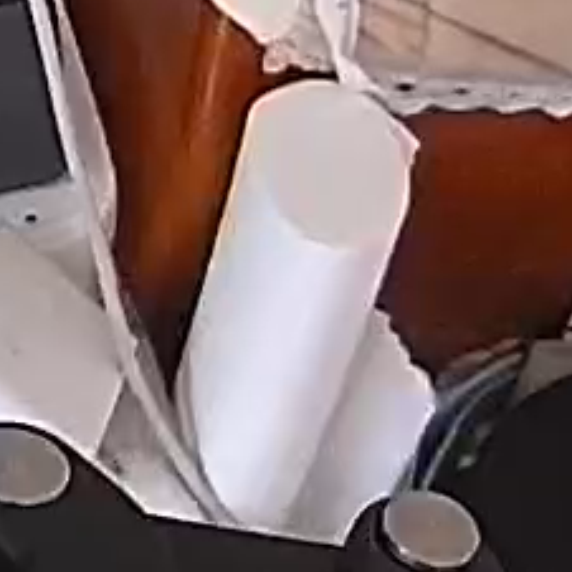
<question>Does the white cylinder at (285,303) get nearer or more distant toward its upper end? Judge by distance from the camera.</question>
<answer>Nearer.</answer>
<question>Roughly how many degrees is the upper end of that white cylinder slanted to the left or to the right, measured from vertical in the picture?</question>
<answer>14° right.</answer>
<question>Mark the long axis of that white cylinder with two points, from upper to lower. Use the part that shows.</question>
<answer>(331,83) and (223,519)</answer>
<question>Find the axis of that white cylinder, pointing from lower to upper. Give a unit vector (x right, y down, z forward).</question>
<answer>(0.19, -0.90, -0.38)</answer>
